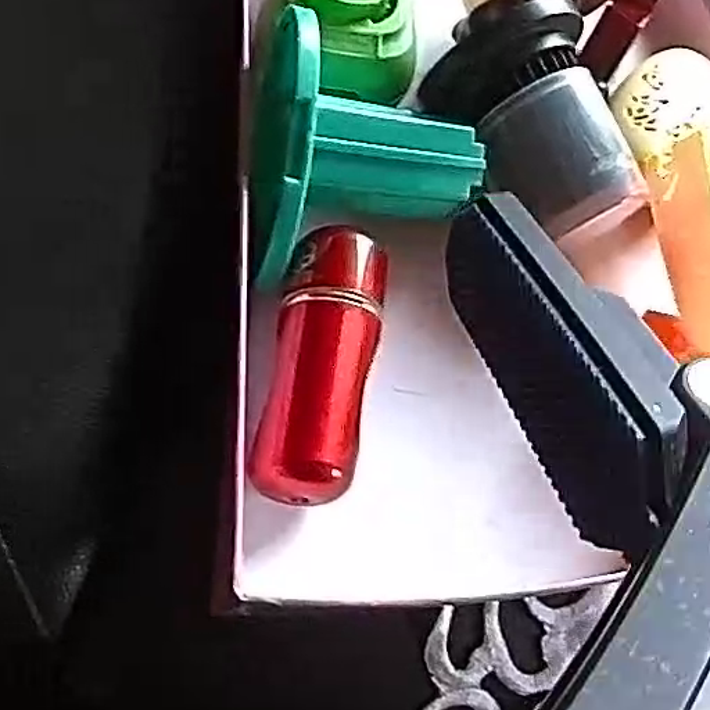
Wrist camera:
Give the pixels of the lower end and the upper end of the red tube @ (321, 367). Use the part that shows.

(293, 504) and (343, 227)

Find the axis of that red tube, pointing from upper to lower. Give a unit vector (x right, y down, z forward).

(-0.11, 0.91, -0.40)

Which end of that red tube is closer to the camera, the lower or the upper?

the lower end

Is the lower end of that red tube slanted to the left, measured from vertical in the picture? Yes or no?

yes

